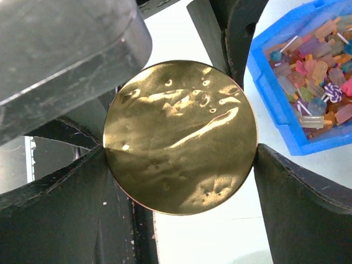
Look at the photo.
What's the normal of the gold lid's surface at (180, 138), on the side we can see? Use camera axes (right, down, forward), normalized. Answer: x=-0.08, y=-0.04, z=-1.00
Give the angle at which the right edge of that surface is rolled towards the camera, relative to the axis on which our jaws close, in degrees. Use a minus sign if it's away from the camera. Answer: 3
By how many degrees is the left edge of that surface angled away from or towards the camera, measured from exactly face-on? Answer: 4 degrees away from the camera.
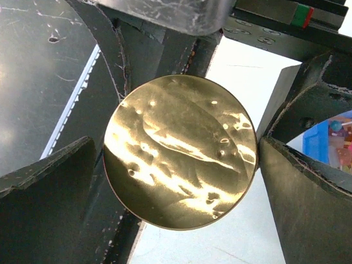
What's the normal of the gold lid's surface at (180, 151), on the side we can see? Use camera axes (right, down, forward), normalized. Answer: x=-0.13, y=-0.11, z=-0.99
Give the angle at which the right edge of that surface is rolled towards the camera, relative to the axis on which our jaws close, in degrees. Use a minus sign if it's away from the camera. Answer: 6
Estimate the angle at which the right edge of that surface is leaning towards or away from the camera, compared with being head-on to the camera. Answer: 6 degrees towards the camera.
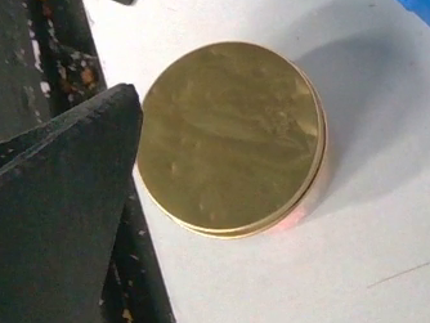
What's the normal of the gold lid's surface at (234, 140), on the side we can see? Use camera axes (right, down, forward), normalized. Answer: x=-0.28, y=-0.18, z=-0.95
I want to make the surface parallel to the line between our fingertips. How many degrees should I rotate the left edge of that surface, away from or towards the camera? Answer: Turn it 6 degrees towards the camera.
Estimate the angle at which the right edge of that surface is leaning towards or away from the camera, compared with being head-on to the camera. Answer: 14 degrees towards the camera.
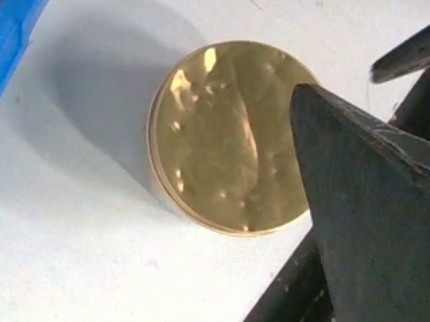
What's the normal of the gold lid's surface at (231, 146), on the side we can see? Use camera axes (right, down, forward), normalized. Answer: x=0.24, y=-0.07, z=-0.97
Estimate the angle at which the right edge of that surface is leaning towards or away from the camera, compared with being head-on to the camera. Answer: 15 degrees away from the camera.
